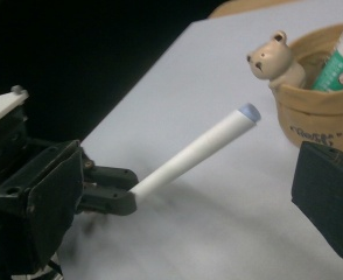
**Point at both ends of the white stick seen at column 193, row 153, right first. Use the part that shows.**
column 256, row 109 and column 133, row 197

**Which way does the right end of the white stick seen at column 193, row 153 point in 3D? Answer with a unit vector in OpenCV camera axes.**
[0.60, -0.51, -0.62]

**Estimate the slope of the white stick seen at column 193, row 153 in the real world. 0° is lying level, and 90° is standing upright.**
19°

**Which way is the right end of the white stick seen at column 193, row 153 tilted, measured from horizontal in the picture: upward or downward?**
up

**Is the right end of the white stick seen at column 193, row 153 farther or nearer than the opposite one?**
nearer

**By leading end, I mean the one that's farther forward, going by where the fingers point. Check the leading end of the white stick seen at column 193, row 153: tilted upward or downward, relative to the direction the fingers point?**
down

